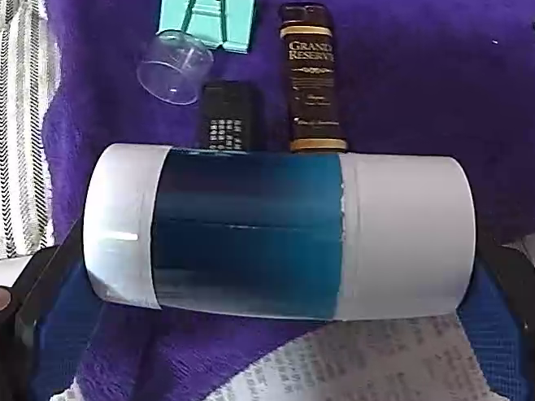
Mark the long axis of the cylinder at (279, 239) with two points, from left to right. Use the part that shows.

(83, 219) and (475, 241)

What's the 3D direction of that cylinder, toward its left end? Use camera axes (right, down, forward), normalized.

x=-1.00, y=-0.06, z=-0.02

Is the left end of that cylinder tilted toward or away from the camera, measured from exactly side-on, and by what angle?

toward the camera by 3°

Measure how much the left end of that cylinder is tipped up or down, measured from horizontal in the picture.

up by 3°

